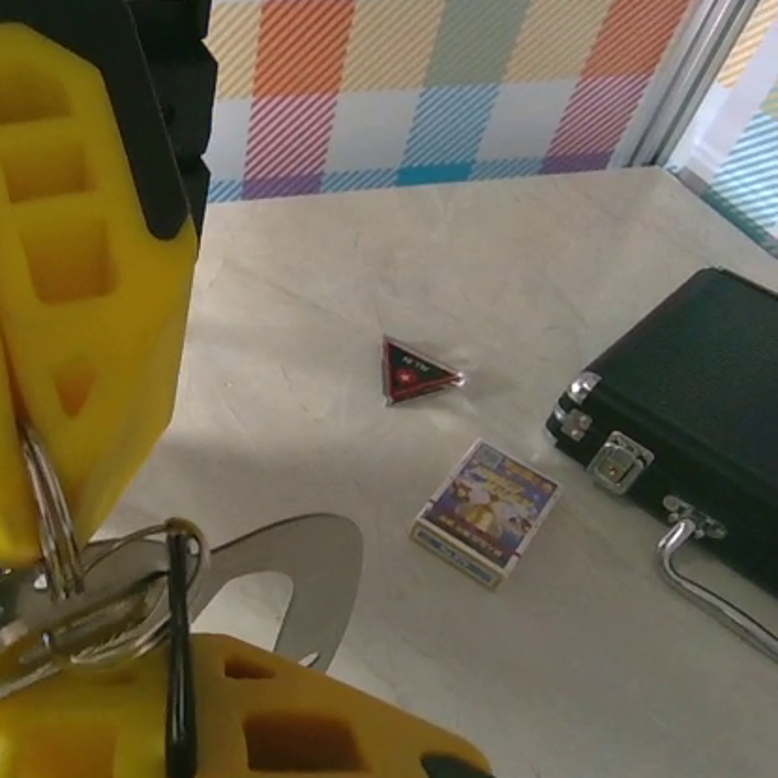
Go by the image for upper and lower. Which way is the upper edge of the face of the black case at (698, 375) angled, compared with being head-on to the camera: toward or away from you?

away from me

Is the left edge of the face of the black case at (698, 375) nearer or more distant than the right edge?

nearer

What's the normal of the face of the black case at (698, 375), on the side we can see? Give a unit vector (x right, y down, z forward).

(0.23, -0.68, -0.70)

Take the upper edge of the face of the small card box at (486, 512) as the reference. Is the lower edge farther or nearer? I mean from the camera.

nearer

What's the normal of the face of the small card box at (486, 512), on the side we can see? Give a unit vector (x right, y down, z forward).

(0.23, -0.68, -0.70)

